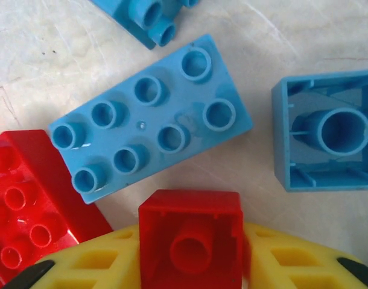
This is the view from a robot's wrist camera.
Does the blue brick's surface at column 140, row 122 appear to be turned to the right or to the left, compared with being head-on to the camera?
Left.
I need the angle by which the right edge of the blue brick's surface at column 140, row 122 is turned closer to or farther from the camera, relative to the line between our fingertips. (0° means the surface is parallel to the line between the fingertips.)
10 deg closer.
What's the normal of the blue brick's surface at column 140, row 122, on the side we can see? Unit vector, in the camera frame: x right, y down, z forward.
(-0.20, 0.12, -0.97)
